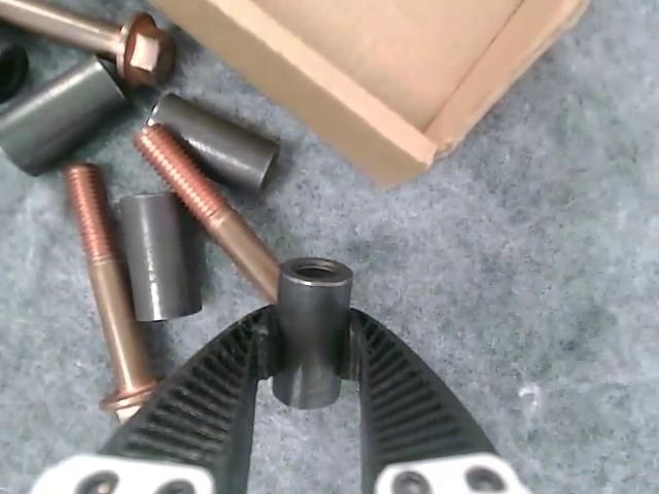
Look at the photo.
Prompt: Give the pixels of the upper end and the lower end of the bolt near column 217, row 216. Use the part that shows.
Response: column 143, row 129 and column 283, row 294

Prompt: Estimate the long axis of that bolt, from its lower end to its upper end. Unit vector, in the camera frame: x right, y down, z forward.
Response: x=-0.62, y=-0.77, z=-0.13

